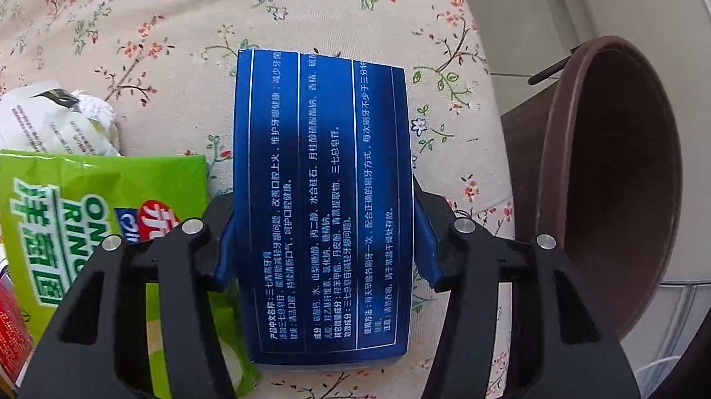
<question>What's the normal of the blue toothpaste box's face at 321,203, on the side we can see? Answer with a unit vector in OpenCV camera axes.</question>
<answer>(0.26, 0.09, -0.96)</answer>
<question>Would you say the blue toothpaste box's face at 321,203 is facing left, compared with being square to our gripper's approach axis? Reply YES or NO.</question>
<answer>NO</answer>
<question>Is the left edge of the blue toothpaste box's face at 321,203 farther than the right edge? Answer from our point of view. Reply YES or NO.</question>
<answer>NO</answer>
